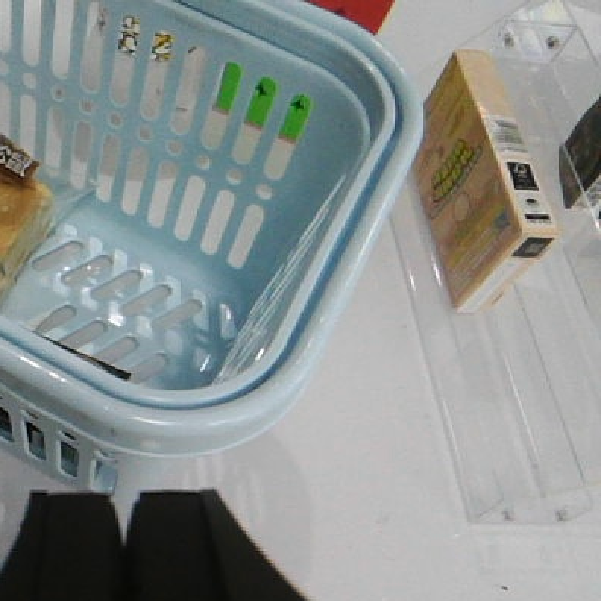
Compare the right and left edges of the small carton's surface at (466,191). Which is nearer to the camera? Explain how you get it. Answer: Normal (right, down, forward): (-0.93, -0.04, -0.35)
Result: Right.
